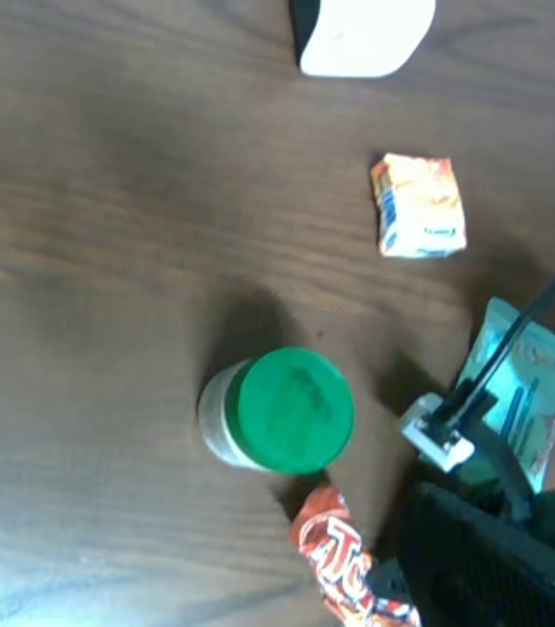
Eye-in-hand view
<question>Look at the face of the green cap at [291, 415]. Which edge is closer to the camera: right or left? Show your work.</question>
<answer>Normal (right, down, forward): x=0.38, y=-0.18, z=-0.91
Result: Left</answer>
